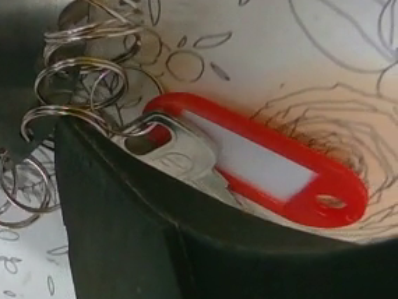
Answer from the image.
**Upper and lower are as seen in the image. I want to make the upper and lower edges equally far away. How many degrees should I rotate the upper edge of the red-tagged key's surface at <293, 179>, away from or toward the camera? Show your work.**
Normal (right, down, forward): [-0.28, 0.52, -0.80]
Result: Turn it away from the camera by 34 deg

